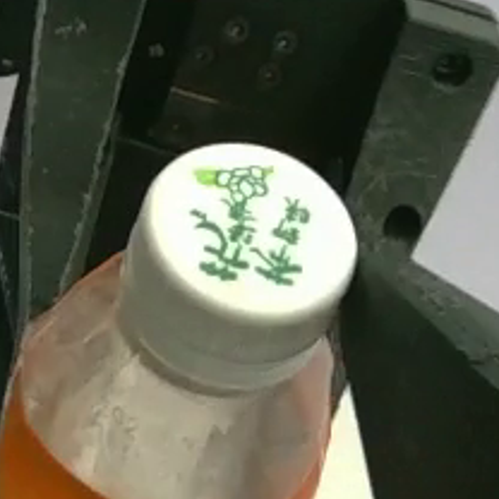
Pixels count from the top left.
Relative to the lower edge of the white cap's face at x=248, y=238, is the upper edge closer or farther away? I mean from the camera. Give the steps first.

Normal (right, down, forward): (0.24, -0.52, -0.82)
Result: Farther away

